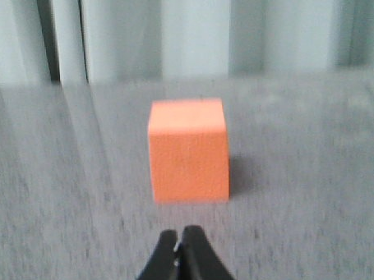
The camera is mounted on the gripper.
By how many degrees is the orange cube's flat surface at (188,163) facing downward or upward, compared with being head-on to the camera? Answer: Downward by 26°
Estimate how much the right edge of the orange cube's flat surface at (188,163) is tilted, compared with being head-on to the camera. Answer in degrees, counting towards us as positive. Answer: 0
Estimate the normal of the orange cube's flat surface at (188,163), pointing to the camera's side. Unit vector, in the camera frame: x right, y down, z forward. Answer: (0.00, 0.39, -0.92)
